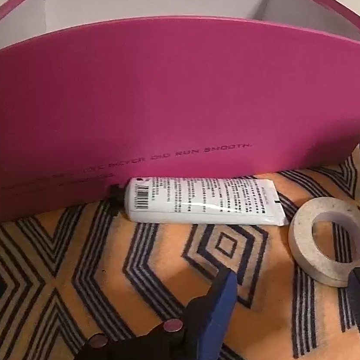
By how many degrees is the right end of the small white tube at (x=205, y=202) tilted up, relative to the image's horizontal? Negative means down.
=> -1
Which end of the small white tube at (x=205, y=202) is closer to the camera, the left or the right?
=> Left.
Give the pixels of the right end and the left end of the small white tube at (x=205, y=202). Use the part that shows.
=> (x=288, y=203) and (x=124, y=200)
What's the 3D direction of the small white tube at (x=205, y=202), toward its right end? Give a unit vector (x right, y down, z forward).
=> (0.99, 0.05, 0.15)
